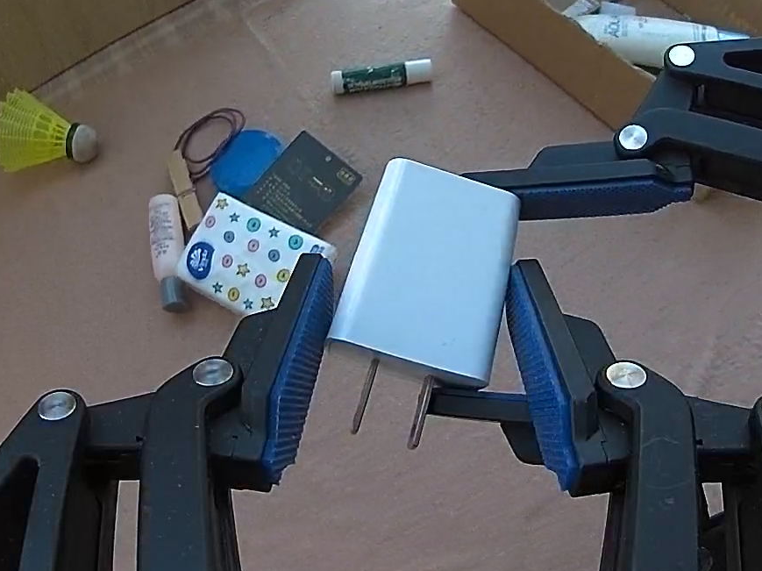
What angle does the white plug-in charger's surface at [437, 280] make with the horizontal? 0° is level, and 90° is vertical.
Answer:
11°
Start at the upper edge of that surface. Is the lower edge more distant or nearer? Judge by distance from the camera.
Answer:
nearer
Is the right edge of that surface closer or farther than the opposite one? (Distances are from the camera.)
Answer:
farther
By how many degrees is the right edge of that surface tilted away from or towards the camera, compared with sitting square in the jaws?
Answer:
away from the camera by 9°
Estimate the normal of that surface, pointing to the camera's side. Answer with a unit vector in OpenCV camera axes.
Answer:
(0.11, -0.30, -0.95)
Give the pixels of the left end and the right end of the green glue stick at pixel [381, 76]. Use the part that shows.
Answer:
[331, 84] and [432, 69]
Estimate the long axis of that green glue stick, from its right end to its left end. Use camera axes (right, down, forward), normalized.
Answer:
(-0.99, 0.16, 0.01)
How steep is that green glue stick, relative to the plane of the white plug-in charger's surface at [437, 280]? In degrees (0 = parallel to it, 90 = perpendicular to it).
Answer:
10°
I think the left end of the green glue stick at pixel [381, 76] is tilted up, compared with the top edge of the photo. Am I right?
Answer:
no
